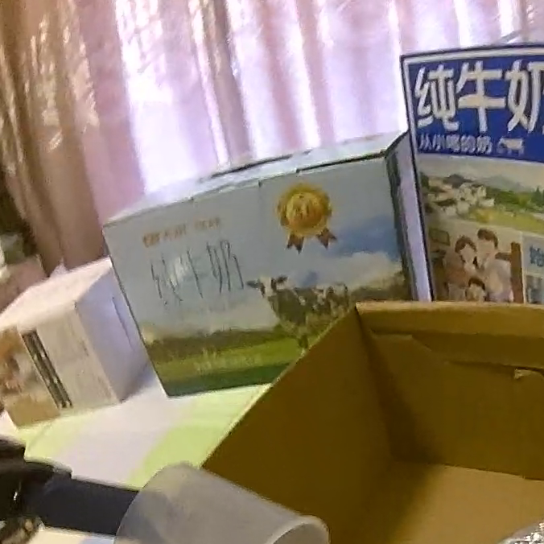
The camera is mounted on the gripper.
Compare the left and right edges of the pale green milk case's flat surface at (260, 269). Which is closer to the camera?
Right

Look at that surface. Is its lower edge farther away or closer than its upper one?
Farther away

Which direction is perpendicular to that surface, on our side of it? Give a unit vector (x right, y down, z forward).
(-0.33, 0.39, -0.86)

